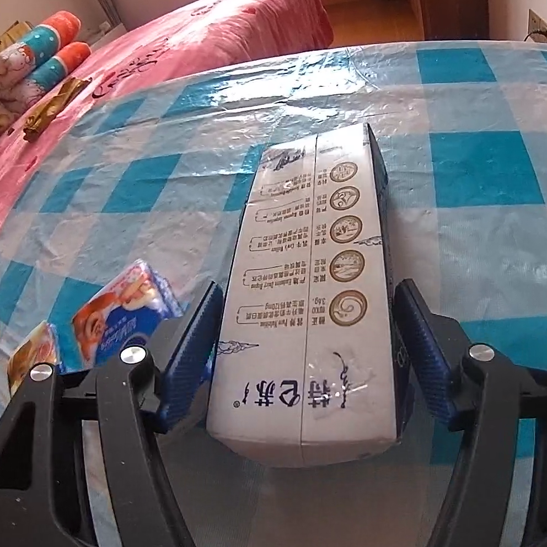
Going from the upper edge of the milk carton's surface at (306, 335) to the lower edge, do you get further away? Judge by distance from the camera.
no
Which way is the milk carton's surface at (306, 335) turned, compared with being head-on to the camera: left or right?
left
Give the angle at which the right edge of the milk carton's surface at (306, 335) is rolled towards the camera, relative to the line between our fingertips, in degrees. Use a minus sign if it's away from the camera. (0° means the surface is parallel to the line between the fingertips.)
19
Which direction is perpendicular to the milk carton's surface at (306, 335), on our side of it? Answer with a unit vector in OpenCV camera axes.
x=-0.41, y=-0.47, z=-0.78
